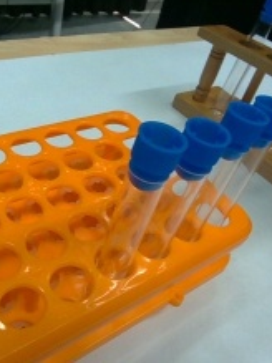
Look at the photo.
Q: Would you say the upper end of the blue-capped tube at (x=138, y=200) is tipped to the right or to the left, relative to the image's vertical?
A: To the right.
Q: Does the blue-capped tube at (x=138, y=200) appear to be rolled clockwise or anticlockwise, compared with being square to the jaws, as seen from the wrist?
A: Clockwise.
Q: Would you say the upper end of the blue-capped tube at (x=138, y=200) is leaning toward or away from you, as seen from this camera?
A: Toward me.
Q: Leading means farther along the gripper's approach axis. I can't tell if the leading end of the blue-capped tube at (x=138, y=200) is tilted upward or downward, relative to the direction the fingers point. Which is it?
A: Downward.
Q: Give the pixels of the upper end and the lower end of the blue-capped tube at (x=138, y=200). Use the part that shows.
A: (x=169, y=126) and (x=107, y=275)
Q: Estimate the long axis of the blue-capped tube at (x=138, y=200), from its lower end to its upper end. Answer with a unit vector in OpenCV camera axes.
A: [0.27, -0.69, -0.67]
